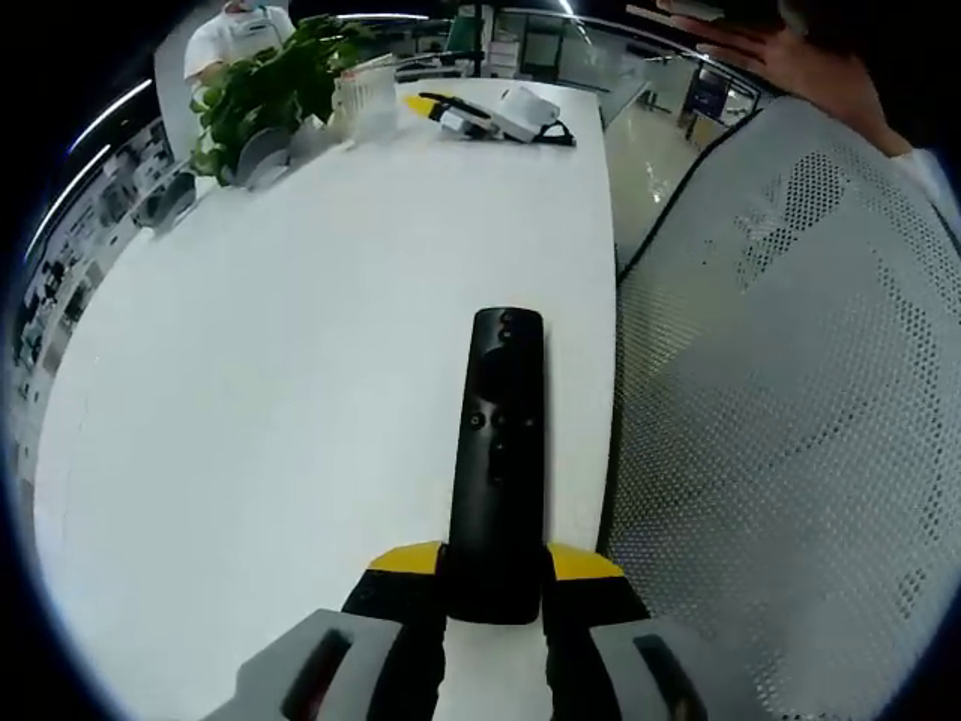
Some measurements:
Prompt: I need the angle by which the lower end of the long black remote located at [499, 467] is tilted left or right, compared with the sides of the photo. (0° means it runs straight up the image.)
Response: 5 deg left

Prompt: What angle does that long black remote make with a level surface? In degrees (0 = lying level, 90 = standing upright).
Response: 1 deg

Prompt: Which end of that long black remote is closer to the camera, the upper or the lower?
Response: lower

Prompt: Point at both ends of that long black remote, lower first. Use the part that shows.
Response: [485, 623] and [511, 308]

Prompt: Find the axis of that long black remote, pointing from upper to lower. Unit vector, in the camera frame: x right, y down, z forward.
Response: (-0.11, 0.83, -0.55)

